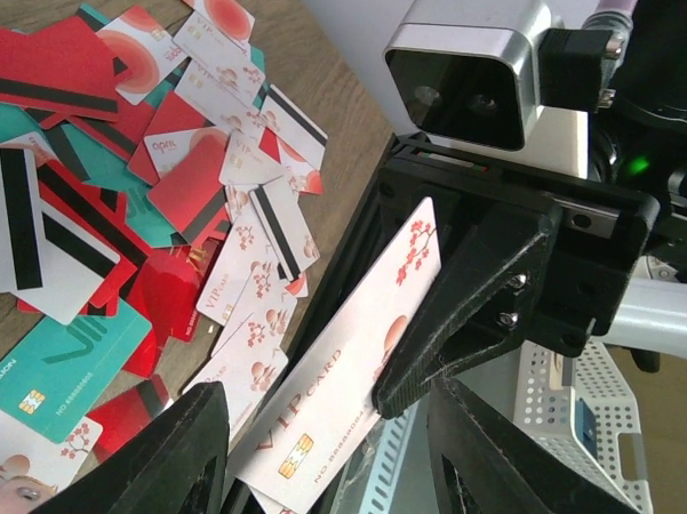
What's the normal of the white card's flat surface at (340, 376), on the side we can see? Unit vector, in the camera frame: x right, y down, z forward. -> x=0.77, y=0.32, z=-0.55
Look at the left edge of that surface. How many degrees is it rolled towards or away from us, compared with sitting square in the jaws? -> towards us by 48°
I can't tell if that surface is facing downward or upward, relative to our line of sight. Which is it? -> downward
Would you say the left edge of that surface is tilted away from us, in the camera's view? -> no
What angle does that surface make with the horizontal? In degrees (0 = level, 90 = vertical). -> 34°
